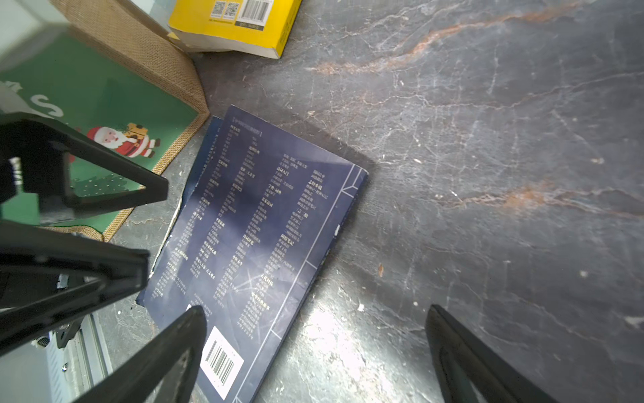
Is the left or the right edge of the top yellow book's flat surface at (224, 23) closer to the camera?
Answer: right
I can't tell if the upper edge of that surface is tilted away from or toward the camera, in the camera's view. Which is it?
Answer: away
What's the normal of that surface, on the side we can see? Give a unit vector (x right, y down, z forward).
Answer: (-0.23, -0.10, -0.97)
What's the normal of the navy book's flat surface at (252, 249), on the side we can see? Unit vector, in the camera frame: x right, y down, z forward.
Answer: (-0.39, -0.10, -0.92)
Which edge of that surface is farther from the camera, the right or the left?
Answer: left
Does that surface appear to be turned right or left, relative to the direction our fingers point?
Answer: left
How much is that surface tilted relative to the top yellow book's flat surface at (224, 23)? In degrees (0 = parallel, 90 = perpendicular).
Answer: 10 deg
